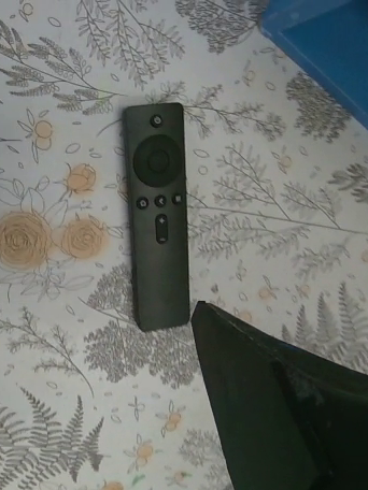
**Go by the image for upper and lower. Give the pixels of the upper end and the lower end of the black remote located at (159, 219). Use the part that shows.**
(157, 104) and (160, 330)

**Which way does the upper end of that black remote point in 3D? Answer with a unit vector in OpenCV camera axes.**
[0.00, -0.97, -0.24]

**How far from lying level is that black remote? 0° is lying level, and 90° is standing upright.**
0 degrees

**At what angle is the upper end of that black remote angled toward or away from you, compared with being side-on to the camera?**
toward me by 11 degrees

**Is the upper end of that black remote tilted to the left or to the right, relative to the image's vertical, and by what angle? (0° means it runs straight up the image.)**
to the left by 1 degree

